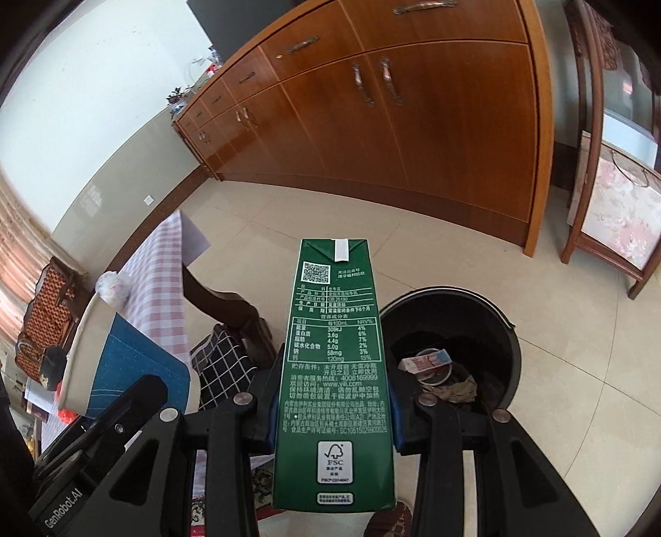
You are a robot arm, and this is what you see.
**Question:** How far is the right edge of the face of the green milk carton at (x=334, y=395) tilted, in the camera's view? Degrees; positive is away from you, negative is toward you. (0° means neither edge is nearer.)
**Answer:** -4

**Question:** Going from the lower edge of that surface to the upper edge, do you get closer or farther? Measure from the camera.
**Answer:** farther

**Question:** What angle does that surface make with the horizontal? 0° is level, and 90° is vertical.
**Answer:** 19 deg

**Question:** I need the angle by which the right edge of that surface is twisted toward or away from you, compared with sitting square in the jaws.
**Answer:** toward by 4 deg

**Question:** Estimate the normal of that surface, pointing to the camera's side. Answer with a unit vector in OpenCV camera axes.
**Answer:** x=-0.07, y=-0.71, z=-0.70

